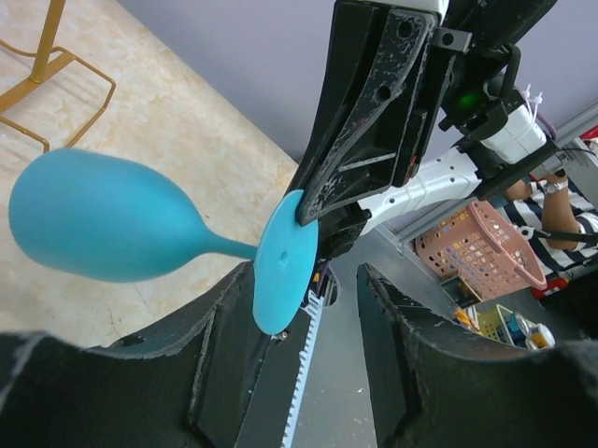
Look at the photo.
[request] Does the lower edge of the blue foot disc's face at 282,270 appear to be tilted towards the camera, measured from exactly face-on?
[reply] no
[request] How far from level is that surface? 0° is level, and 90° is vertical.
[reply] 42 deg
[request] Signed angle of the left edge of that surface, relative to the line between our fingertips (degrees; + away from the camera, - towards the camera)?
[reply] -66
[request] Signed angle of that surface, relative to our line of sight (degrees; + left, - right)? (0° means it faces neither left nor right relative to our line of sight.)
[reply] -64
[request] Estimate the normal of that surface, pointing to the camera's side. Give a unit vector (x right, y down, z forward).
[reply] [0.90, 0.12, -0.42]
